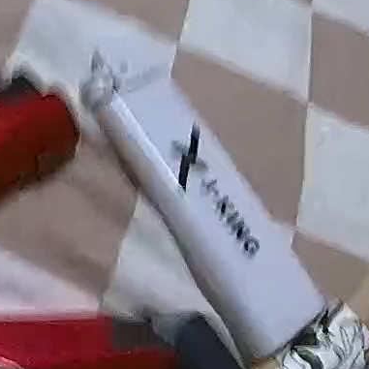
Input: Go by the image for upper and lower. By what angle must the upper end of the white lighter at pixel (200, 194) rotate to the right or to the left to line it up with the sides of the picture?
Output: Turn it right by 34°
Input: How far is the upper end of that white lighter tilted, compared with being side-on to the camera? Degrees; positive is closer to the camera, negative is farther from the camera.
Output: -8
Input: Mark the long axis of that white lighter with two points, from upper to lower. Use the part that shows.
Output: (98, 53) and (292, 341)
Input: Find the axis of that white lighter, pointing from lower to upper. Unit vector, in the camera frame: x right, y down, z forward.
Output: (-0.57, -0.81, 0.16)
